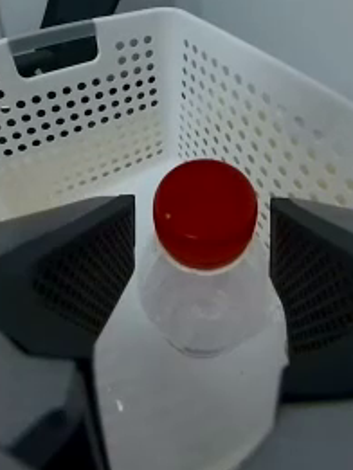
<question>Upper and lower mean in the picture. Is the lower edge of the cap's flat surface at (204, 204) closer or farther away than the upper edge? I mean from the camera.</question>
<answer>Closer</answer>
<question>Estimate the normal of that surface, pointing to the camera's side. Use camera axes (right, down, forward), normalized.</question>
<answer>x=-0.03, y=-0.30, z=-0.96</answer>
